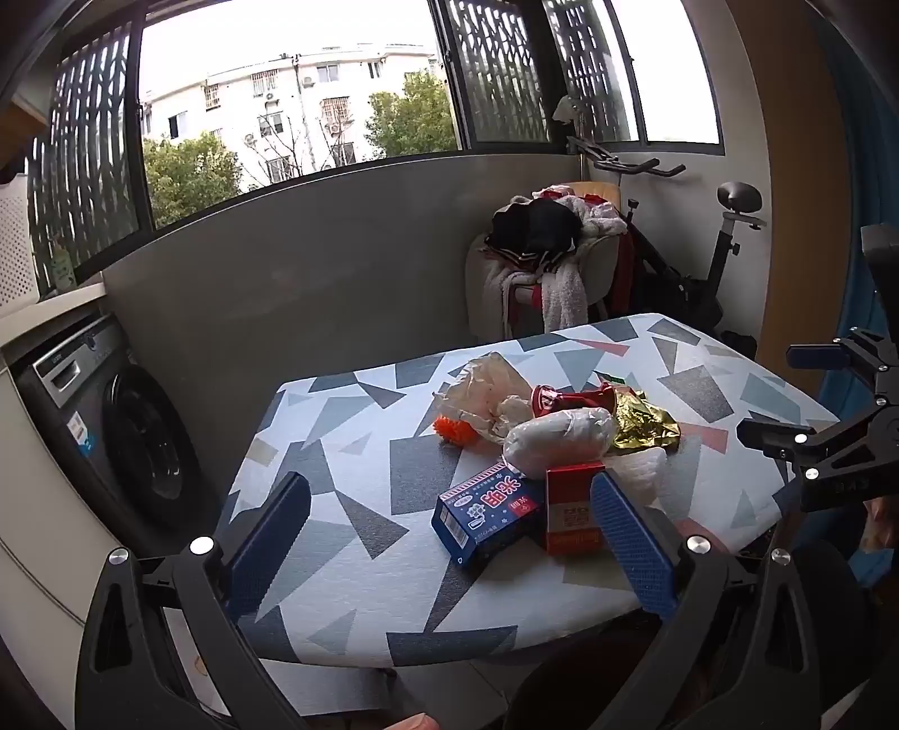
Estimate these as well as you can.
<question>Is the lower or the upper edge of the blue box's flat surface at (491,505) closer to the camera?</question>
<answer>Lower</answer>
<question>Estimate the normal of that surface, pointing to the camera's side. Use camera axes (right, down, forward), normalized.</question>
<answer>x=-0.16, y=-0.87, z=-0.46</answer>
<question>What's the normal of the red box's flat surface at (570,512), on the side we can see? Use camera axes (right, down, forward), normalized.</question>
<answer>x=-0.19, y=-0.02, z=-0.98</answer>
